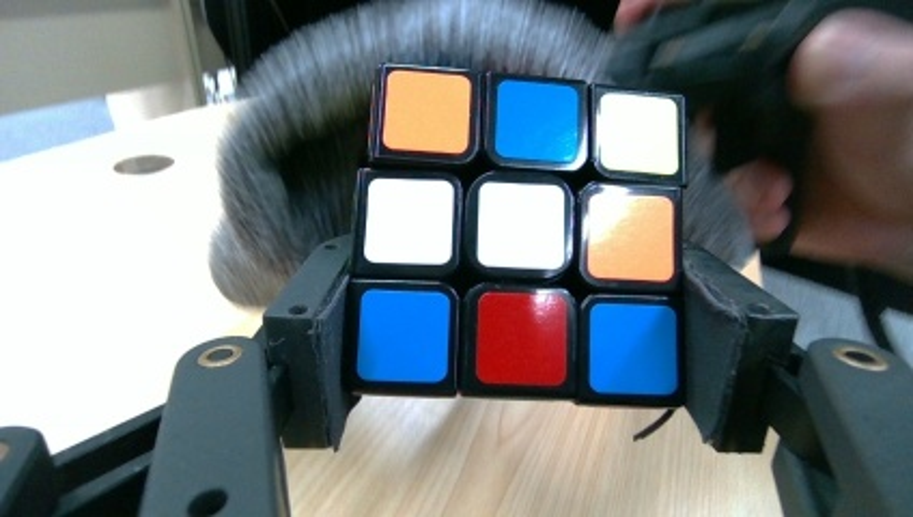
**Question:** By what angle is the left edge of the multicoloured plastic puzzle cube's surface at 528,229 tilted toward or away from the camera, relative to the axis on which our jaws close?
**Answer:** 2° toward

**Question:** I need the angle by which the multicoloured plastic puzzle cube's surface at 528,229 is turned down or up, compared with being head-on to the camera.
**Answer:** 8° up

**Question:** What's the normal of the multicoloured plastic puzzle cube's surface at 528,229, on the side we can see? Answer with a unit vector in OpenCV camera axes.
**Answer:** (0.03, -0.08, -1.00)

